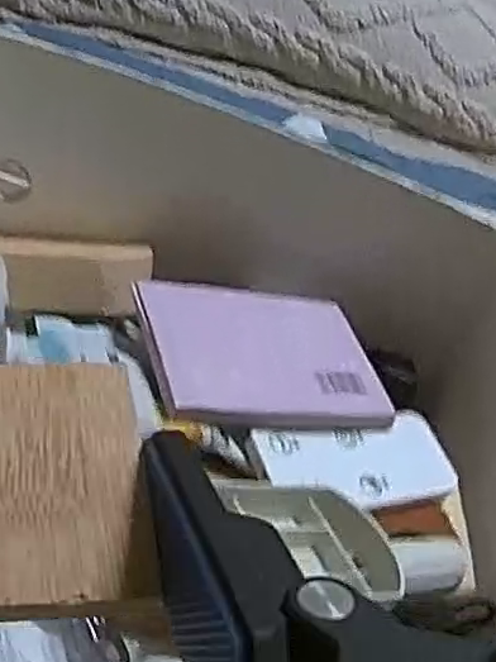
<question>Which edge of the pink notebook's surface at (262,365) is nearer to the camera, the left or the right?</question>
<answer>Left.</answer>
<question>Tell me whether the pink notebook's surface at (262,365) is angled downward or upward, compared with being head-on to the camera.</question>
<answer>Up.</answer>
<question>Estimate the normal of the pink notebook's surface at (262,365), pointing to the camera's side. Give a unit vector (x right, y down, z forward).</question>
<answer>[0.39, -0.71, -0.59]</answer>
